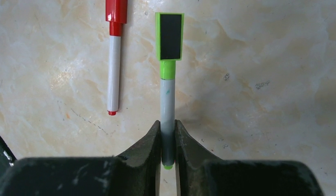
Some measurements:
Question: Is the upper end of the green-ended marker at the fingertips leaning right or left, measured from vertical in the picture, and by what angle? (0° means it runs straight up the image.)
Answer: 0°.

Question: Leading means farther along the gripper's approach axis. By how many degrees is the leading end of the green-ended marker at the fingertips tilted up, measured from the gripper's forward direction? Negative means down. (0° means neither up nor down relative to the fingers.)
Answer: 67

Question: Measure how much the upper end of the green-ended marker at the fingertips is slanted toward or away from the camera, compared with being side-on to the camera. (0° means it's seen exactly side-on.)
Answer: 29° toward the camera.

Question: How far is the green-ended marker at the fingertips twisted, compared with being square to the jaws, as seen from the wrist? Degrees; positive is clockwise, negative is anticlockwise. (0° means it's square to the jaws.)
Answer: 0

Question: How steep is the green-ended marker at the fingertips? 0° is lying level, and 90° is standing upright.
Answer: 10°.

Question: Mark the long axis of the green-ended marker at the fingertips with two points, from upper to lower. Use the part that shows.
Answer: column 168, row 13 and column 167, row 169

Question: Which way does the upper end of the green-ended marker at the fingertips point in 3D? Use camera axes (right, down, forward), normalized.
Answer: [0.00, -0.90, -0.44]

